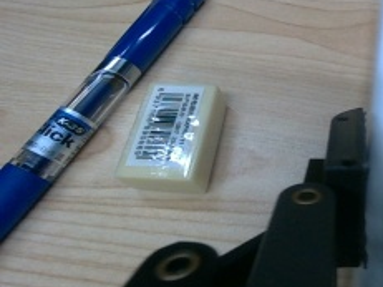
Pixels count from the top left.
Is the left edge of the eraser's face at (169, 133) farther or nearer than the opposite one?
farther
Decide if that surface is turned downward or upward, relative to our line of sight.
upward
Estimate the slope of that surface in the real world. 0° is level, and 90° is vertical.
1°
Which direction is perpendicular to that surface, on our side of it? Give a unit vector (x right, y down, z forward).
x=-0.36, y=-0.42, z=-0.83
